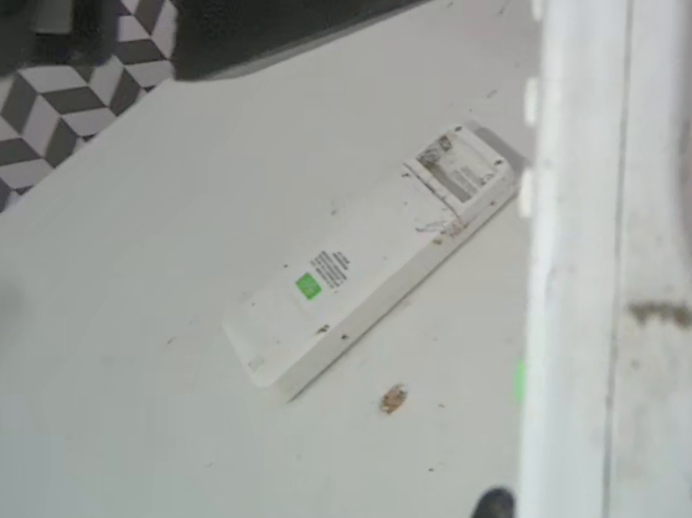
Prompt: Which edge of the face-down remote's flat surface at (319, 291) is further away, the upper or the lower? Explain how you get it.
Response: Normal (right, down, forward): [-0.42, -0.59, -0.69]
Result: the upper edge

